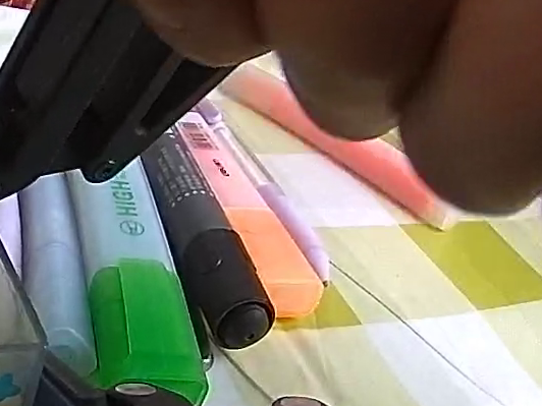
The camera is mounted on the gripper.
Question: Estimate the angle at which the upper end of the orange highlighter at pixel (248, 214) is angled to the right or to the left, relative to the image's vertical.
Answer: 33° to the left

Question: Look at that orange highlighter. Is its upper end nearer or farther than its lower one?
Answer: farther

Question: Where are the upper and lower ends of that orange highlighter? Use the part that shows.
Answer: (182, 118) and (310, 312)

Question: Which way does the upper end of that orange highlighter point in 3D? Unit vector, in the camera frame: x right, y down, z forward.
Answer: [-0.41, -0.53, 0.75]

